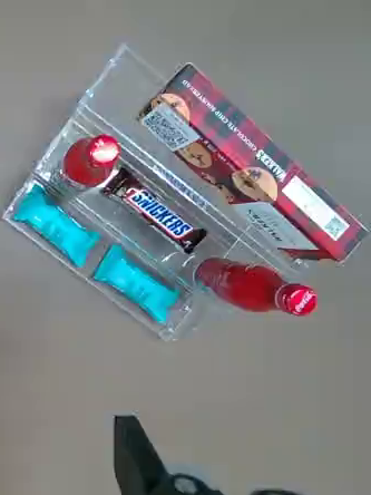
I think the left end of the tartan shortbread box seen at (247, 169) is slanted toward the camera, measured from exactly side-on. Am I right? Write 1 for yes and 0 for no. 1
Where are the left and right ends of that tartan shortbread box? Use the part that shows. (160, 89) and (343, 259)
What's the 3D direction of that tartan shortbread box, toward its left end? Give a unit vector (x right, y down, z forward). x=-0.69, y=-0.67, z=-0.28
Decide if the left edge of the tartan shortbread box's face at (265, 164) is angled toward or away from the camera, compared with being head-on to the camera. toward the camera
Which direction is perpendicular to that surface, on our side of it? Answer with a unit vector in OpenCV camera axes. x=0.35, y=0.05, z=-0.93
